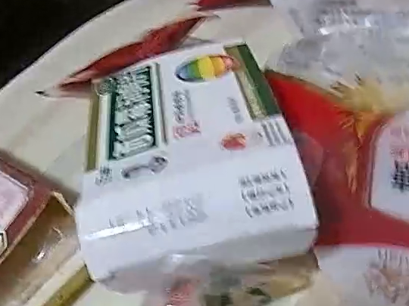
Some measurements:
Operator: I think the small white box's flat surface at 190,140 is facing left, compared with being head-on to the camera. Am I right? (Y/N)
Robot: Y
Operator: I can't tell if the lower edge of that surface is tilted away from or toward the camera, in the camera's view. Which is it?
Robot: toward the camera
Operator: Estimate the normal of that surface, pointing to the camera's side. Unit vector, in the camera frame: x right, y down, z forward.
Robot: x=-0.21, y=-0.74, z=-0.64
